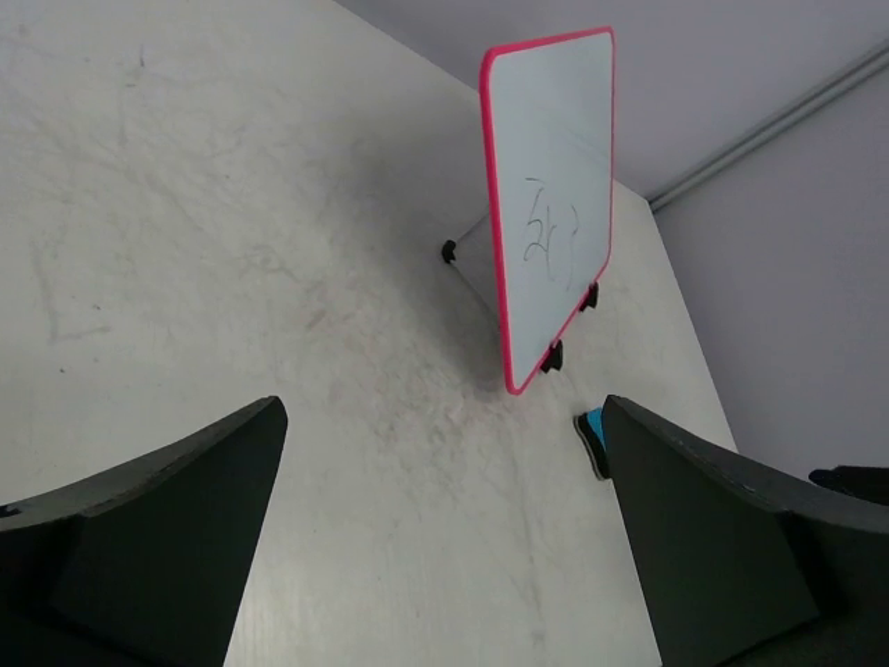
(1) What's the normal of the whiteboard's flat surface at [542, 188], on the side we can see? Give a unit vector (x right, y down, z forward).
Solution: x=0.87, y=0.12, z=-0.48
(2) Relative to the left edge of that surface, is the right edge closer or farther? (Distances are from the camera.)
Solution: farther
